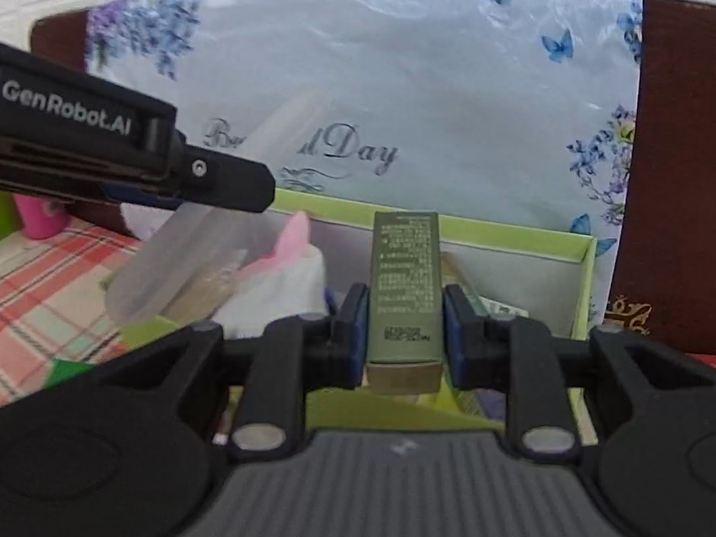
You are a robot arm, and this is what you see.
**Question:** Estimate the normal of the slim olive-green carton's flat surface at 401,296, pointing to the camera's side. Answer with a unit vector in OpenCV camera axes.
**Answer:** [-0.10, -0.64, -0.76]

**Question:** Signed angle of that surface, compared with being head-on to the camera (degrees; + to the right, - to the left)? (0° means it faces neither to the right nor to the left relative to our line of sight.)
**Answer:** -3

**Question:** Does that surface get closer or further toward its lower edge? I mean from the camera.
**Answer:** Closer.

